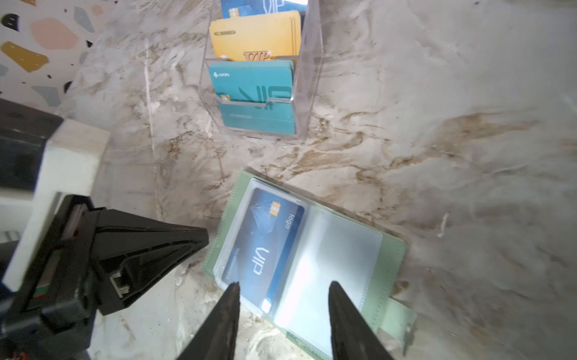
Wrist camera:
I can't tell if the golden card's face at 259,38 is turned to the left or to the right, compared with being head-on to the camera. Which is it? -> to the left
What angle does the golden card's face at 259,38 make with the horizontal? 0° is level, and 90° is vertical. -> 43°
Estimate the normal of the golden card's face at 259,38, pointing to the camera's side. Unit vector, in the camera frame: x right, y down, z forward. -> x=-0.40, y=0.49, z=-0.77
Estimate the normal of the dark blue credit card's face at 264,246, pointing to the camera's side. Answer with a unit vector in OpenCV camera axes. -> x=-0.32, y=-0.20, z=-0.93
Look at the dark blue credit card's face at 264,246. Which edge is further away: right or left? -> the left edge
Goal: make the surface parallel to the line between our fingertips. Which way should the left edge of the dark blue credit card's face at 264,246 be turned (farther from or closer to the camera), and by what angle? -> turn it closer to the camera by 20°
